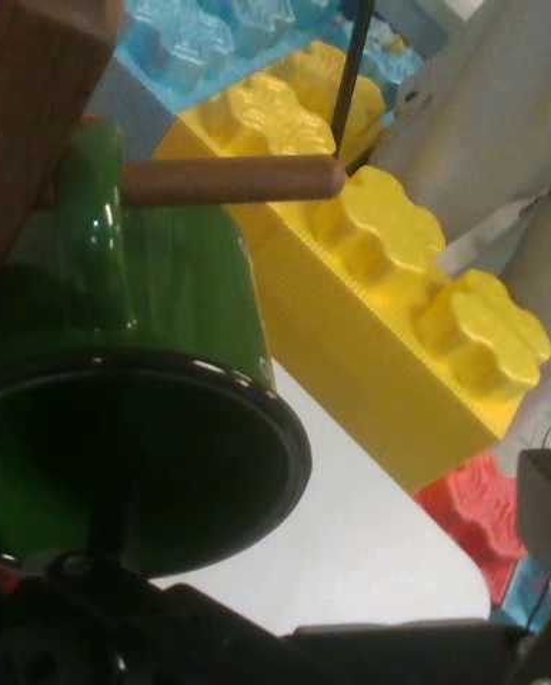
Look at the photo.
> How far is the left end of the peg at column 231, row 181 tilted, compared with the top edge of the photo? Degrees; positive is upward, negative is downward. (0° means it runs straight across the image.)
-2
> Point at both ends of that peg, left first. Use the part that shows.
column 121, row 185 and column 344, row 177
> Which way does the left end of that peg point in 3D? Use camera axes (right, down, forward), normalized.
x=-1.00, y=0.02, z=-0.03
